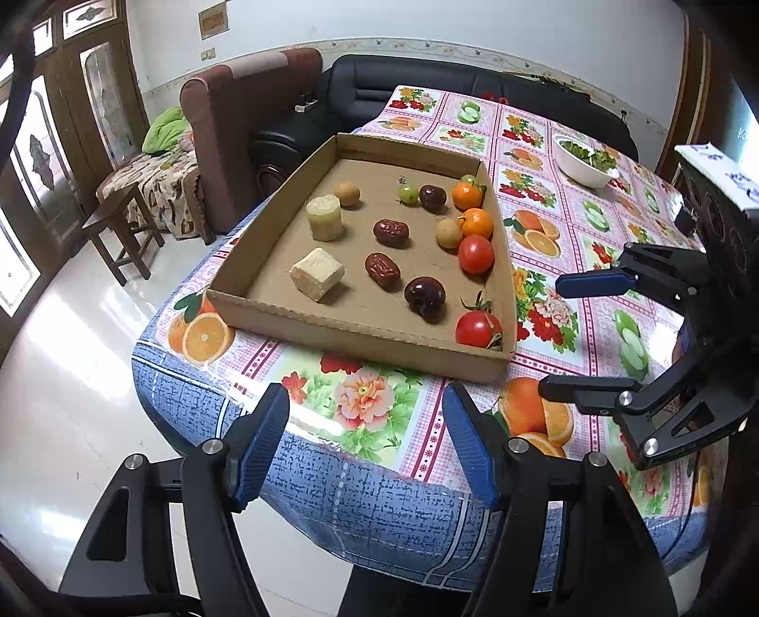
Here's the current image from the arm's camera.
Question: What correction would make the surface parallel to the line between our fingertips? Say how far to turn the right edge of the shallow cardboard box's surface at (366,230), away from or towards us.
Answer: 0°

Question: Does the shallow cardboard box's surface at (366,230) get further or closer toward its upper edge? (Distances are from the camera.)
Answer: further

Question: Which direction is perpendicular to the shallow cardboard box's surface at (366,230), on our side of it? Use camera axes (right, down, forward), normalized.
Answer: [0.05, -0.61, -0.79]

